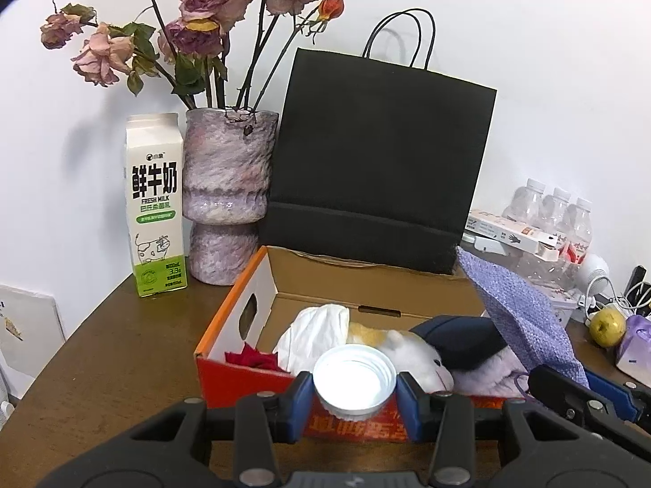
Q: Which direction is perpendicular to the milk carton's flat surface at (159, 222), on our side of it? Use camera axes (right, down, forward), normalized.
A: [0.58, 0.34, -0.74]
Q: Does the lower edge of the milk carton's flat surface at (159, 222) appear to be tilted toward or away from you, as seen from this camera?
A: Away from me
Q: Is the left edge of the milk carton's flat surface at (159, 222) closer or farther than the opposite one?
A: Closer
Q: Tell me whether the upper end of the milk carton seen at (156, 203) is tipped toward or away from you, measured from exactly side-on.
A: Toward me
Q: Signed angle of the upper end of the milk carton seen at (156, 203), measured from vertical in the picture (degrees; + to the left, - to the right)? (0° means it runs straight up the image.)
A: 3
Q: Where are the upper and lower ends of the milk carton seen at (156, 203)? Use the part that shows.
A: (156, 113) and (165, 293)
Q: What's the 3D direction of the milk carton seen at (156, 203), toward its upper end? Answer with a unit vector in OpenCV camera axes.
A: [0.08, -0.94, -0.33]
